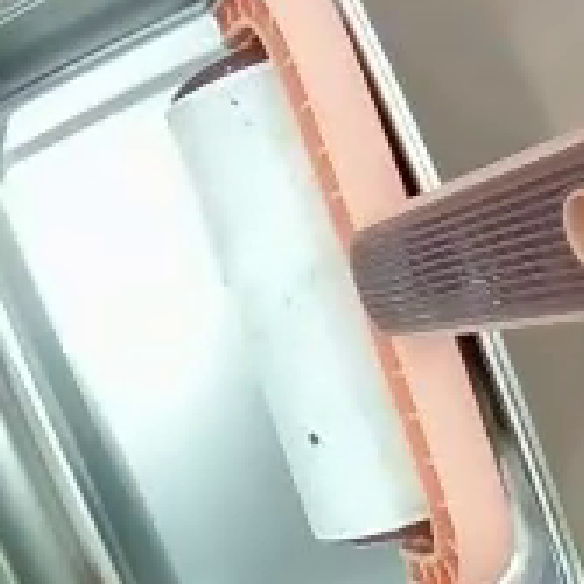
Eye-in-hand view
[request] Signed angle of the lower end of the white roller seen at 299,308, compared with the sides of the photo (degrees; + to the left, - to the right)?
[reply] -18
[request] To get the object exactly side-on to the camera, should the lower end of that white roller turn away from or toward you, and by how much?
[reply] Turn it toward me by 2 degrees
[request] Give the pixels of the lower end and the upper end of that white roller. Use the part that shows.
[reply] 372,541 and 221,76
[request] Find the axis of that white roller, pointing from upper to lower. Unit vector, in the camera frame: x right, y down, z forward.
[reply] [0.31, 0.95, 0.02]
